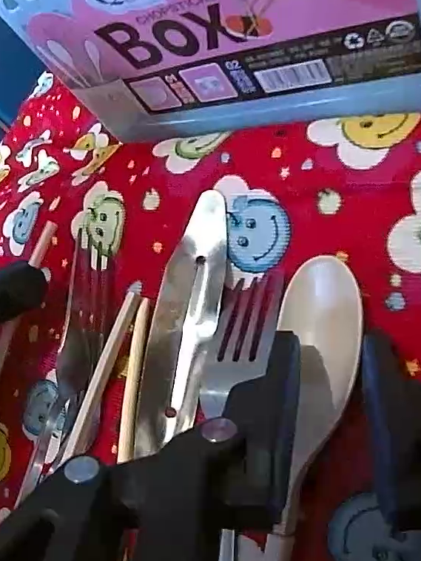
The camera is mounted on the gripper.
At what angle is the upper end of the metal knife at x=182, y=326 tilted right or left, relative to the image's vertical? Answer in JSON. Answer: {"direction": "right", "degrees": 13}
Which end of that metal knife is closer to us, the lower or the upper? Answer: the lower end
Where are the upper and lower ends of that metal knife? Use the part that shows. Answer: x=218, y=192 and x=155, y=461
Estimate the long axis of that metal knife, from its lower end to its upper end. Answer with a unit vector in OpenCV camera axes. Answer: x=0.23, y=-0.93, z=0.30
